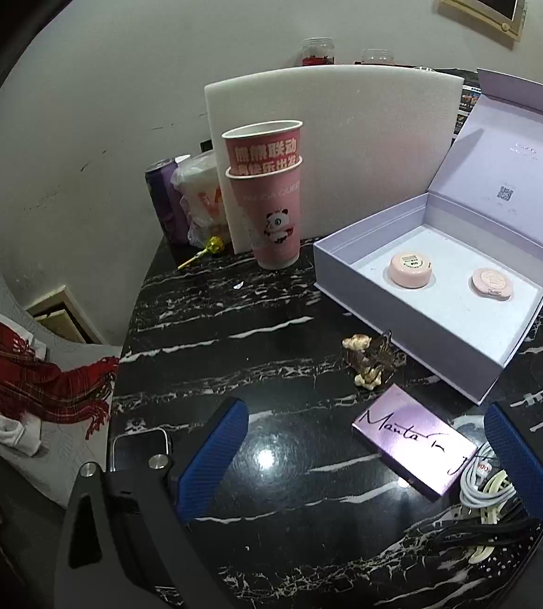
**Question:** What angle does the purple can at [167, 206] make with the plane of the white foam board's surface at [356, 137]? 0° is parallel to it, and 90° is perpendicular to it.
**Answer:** 0 deg

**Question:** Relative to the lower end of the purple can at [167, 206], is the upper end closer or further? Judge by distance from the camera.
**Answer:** closer

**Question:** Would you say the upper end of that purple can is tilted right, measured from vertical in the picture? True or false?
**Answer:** false

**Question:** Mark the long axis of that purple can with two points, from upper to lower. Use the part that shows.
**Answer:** [155, 163] and [182, 248]

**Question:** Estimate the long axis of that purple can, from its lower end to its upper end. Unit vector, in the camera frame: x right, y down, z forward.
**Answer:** [-0.22, -0.73, -0.65]

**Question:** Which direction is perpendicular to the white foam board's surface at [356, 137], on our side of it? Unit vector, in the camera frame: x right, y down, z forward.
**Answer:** [0.09, 0.64, -0.76]

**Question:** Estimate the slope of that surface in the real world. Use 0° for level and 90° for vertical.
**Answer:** 87 deg

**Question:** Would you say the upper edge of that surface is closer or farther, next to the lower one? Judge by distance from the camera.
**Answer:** closer

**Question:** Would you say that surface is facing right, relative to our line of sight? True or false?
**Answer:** true

